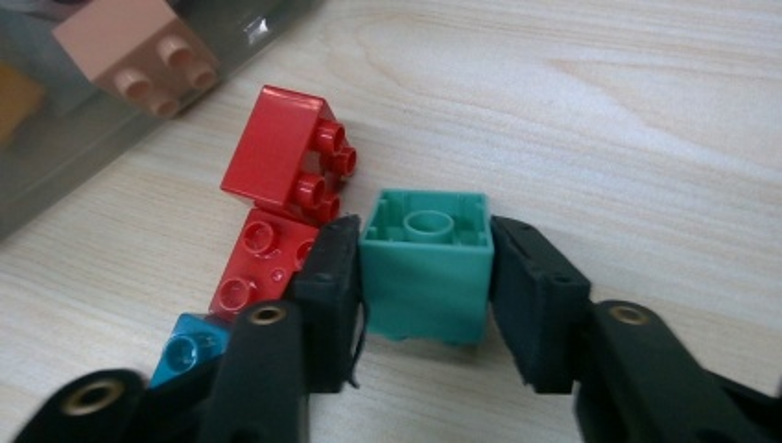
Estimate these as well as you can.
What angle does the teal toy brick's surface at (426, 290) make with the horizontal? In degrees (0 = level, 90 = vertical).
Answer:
36°.
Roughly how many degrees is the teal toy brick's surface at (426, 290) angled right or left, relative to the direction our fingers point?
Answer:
Left by 7°.
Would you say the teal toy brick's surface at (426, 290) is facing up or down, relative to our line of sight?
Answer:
Down.
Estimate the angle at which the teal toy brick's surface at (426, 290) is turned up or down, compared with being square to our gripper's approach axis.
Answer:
Down by 5°.
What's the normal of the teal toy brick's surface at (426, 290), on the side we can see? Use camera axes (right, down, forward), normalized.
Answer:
x=-0.12, y=0.38, z=-0.92
